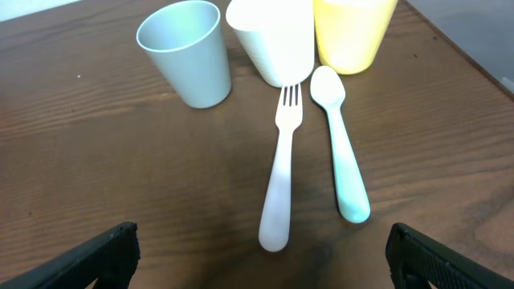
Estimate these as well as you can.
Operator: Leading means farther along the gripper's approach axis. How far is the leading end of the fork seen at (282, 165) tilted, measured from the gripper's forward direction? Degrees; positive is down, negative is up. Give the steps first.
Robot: Ends: upper (293, 83); lower (271, 251)
Axis, lower to upper (right, down, forward): x=0.17, y=-0.80, z=0.58
Fingers: x=0.01, y=-0.44, z=0.90
Result: -28
